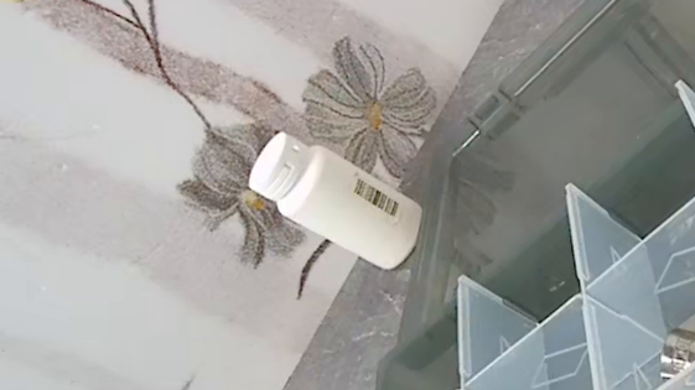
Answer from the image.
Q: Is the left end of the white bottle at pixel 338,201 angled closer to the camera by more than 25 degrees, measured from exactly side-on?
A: no
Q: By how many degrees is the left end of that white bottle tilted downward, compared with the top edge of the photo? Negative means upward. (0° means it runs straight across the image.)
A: -30
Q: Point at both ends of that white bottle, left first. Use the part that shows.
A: 258,154 and 414,245
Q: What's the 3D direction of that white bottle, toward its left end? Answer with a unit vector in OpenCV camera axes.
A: (-0.83, -0.49, -0.28)
